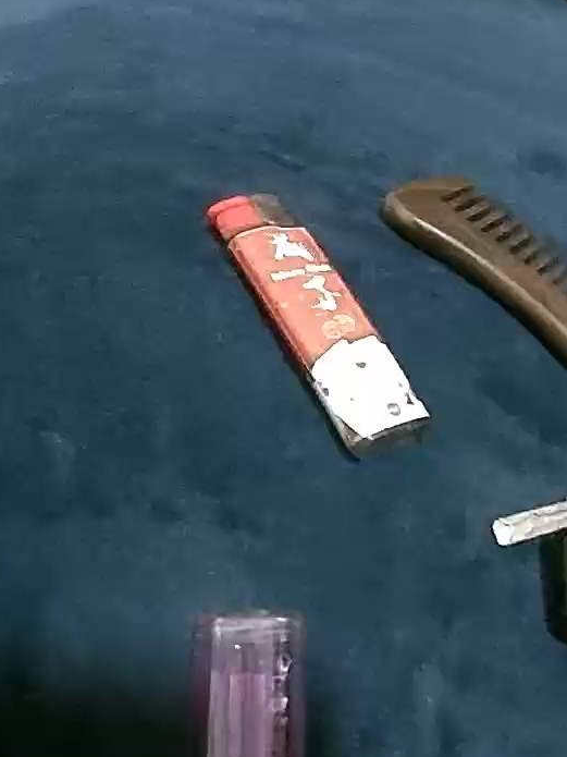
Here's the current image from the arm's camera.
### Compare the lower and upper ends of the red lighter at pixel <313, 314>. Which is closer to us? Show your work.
Ends: upper <230, 193>; lower <391, 440>
Axis, lower to upper (right, down, forward): (-0.45, -0.79, 0.42)
Result: lower

